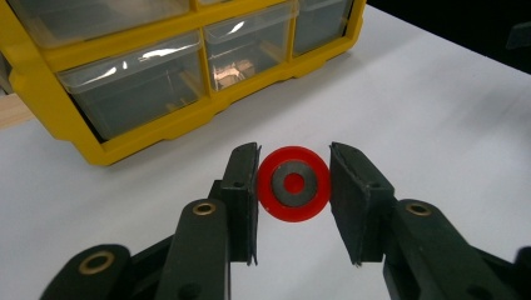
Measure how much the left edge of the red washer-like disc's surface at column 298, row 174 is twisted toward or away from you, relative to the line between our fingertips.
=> 2° toward
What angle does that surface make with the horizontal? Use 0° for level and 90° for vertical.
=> 38°
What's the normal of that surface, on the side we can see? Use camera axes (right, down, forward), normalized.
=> x=0.04, y=-0.01, z=-1.00
